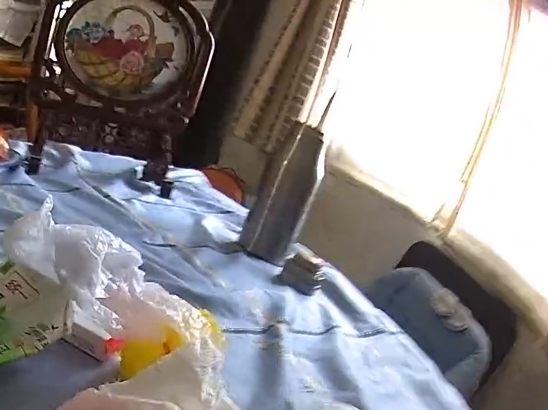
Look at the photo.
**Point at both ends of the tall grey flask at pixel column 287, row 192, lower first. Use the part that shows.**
column 257, row 258 and column 314, row 127

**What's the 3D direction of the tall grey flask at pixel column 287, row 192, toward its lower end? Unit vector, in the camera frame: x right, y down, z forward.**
x=-0.43, y=0.90, z=0.01

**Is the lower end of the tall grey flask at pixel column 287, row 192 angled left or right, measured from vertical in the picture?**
Left.

